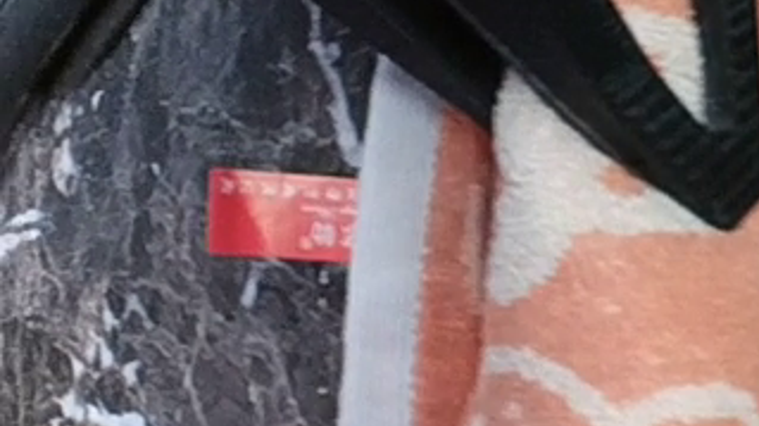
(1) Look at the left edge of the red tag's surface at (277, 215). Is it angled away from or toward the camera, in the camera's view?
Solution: Away
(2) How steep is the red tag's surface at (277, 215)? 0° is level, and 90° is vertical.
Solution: 1°
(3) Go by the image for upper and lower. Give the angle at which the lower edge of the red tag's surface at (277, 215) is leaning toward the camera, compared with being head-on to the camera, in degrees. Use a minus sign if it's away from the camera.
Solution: 7
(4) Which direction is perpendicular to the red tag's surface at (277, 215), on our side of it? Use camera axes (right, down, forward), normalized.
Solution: (-0.50, -0.09, -0.86)
